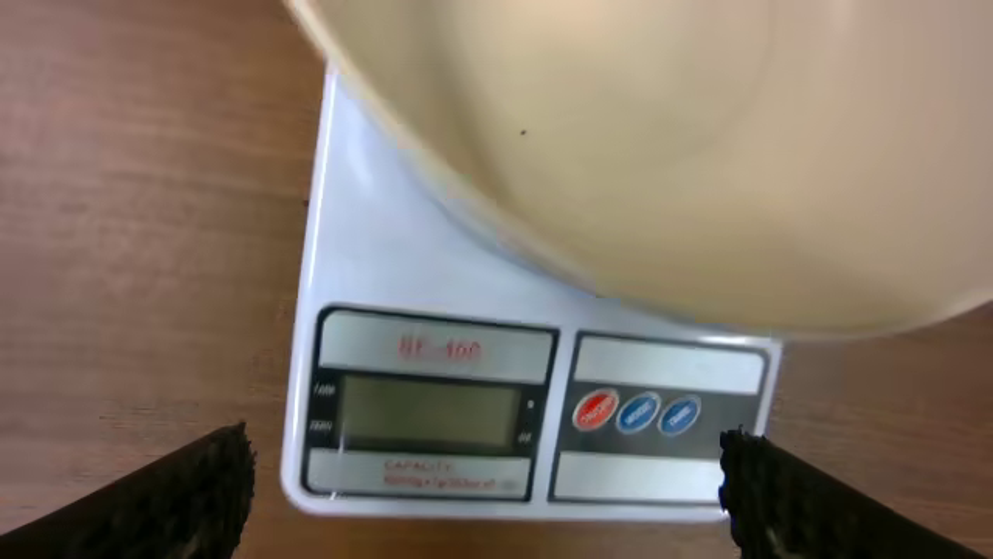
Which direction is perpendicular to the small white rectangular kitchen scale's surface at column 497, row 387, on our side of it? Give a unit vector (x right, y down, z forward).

x=0.19, y=0.13, z=-0.97

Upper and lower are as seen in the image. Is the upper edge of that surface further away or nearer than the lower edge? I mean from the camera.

nearer

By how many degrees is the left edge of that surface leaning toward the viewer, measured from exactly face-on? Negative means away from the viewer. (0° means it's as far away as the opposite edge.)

12

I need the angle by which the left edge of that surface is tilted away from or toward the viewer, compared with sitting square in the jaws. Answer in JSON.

{"direction": "toward", "degrees": 11}

